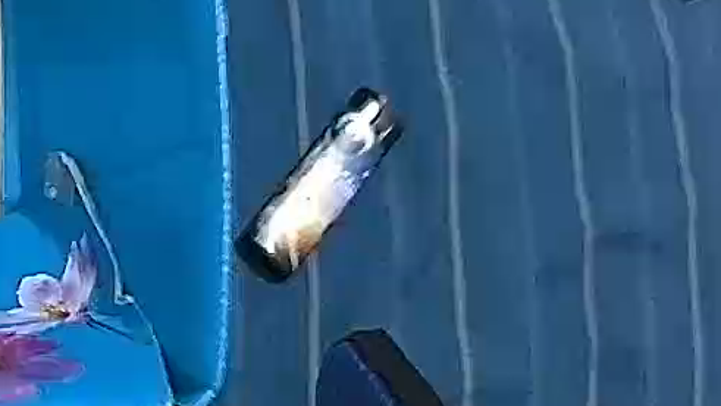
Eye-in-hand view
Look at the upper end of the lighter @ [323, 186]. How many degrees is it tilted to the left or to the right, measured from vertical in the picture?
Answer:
right by 38 degrees
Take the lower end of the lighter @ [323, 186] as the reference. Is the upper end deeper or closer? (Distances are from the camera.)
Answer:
deeper
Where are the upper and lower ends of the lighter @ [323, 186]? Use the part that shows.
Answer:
[387, 100] and [255, 270]
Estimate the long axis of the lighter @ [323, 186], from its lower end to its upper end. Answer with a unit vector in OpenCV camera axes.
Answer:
[0.56, -0.73, 0.39]
